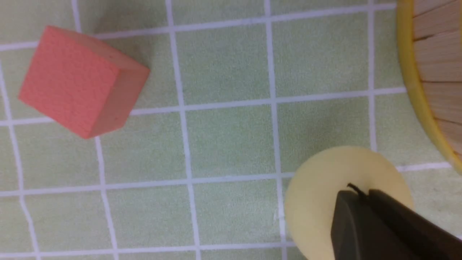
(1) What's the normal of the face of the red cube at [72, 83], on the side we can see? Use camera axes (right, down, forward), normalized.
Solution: x=-0.07, y=0.18, z=-0.98
